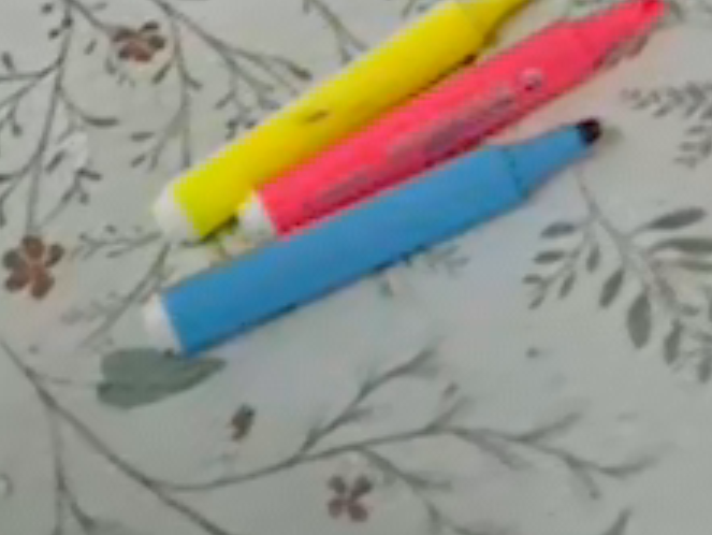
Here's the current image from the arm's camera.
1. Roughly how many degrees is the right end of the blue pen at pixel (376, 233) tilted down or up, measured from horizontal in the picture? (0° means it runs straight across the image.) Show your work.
Ends: right (597, 133); left (160, 329)
Result: Up by 24°
